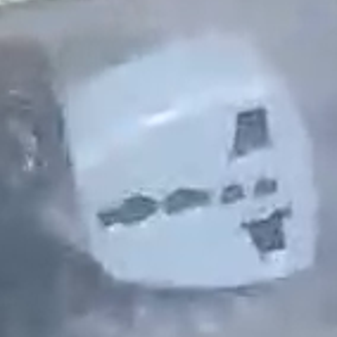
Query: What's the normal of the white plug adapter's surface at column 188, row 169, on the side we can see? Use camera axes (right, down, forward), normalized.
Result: x=0.56, y=0.38, z=-0.74
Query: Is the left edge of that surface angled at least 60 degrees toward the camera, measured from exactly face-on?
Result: no
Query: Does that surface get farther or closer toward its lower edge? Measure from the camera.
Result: farther
